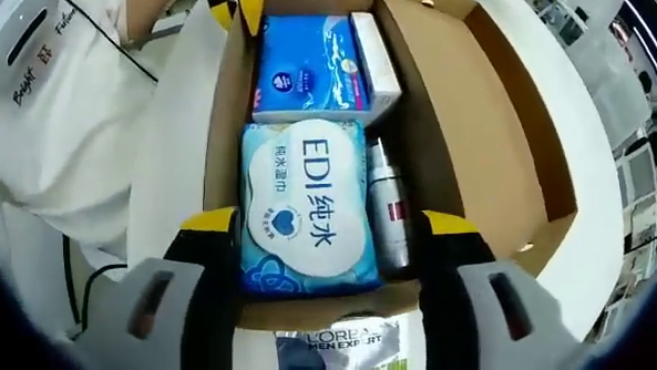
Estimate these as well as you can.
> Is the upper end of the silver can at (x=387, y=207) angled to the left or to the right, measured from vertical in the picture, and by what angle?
8° left.
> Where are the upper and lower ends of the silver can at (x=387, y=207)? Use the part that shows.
(x=375, y=140) and (x=395, y=273)
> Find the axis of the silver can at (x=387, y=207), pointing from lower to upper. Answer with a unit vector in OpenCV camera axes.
(-0.08, -0.97, 0.23)
